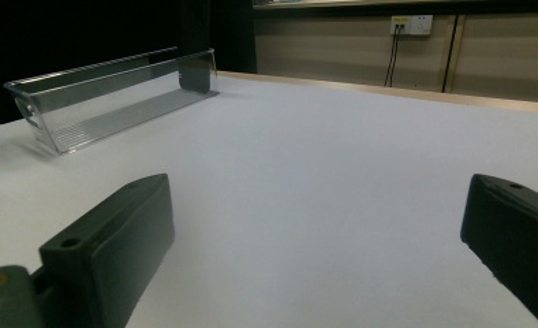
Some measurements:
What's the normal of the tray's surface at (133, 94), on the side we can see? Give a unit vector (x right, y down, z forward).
x=0.77, y=0.29, z=-0.57
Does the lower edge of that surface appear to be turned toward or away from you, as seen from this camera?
away
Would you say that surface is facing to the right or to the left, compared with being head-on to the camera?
right
